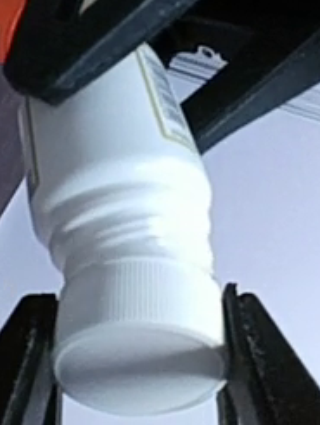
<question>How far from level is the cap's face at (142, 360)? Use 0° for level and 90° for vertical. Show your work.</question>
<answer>Normal (right, down, forward): (0.00, 0.60, -0.80)
Up: (0.93, 0.34, -0.09)
Result: 73 deg</answer>
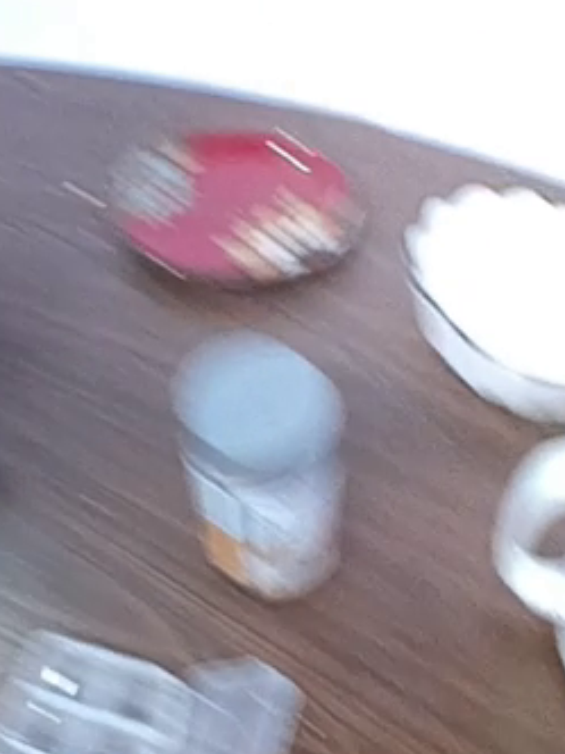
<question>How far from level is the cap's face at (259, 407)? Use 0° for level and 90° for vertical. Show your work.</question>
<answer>Normal (right, down, forward): (-0.03, -0.65, -0.76)
Up: (-0.01, -0.66, -0.75)
Result: 1 deg</answer>
